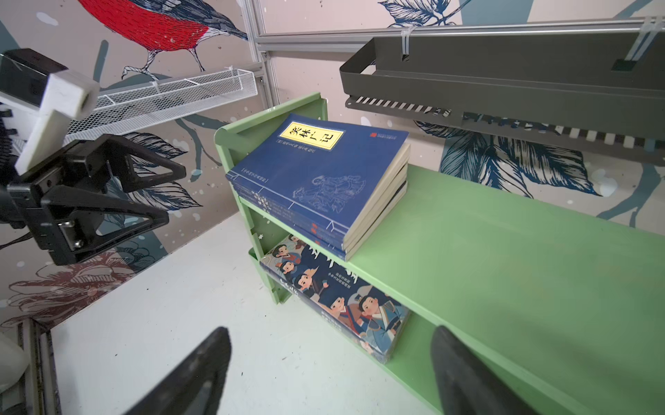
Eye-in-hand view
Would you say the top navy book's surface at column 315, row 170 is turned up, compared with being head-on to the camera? yes
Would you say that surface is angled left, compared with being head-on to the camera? yes
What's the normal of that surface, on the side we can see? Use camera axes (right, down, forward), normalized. x=-0.27, y=-0.59, z=-0.76
